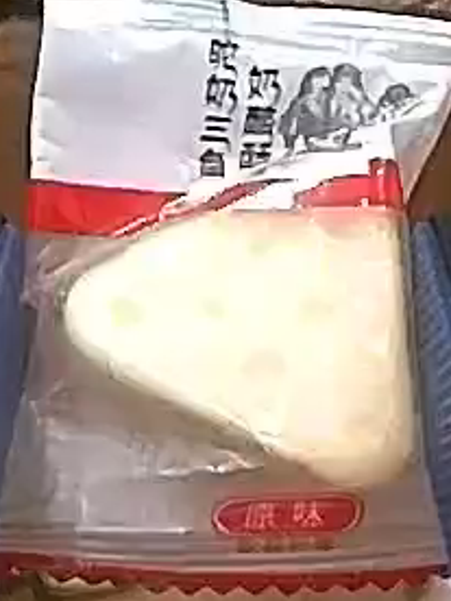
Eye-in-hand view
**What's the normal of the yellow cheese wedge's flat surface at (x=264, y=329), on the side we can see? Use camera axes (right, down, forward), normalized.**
(0.00, -0.33, -0.94)

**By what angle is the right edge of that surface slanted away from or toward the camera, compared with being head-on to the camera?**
1° away from the camera

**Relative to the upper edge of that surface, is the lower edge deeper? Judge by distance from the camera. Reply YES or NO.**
NO

